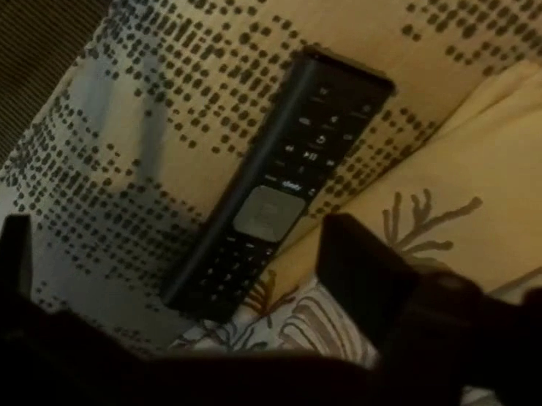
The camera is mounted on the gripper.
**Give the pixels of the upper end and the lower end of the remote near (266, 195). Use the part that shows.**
(351, 60) and (187, 319)

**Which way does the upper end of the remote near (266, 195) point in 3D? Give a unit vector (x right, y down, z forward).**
(0.48, -0.79, -0.37)

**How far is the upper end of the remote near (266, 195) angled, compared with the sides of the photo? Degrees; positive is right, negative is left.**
32

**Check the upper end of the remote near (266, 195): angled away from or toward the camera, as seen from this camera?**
toward

